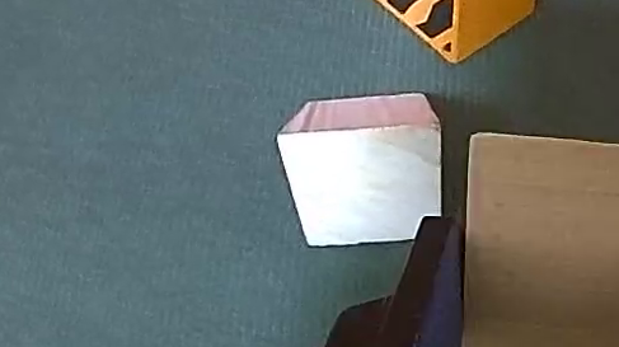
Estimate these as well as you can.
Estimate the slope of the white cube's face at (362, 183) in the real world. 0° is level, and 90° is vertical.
86 degrees

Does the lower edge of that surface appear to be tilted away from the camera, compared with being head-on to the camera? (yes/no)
yes

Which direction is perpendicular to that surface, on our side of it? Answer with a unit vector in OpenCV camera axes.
(-0.01, 0.78, -0.62)

